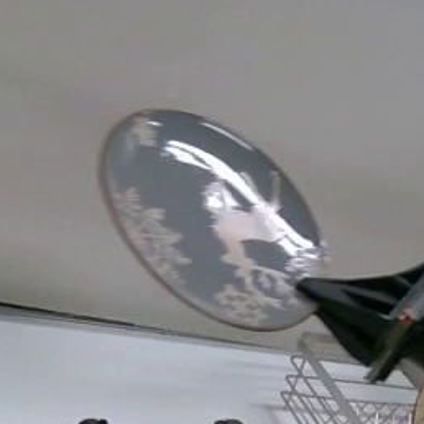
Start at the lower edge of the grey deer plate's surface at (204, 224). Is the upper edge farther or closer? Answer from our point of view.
Farther.
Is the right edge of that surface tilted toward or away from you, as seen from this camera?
Away.
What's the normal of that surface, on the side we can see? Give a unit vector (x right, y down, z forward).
(0.54, -0.53, -0.65)
